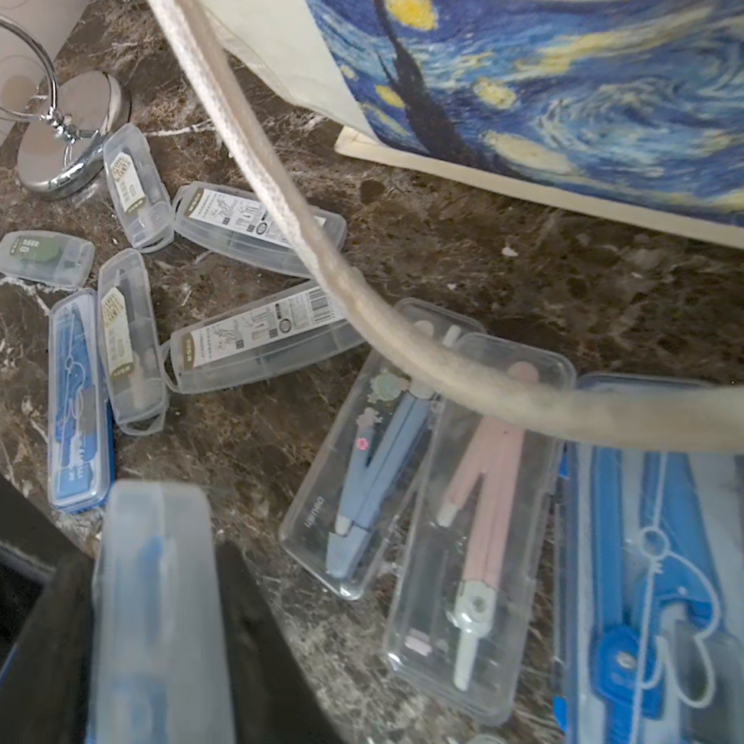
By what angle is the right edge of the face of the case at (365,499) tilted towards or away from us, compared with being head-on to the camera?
15° towards.
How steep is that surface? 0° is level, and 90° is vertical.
3°.
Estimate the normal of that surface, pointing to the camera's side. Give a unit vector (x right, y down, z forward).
x=-0.24, y=-0.32, z=-0.92
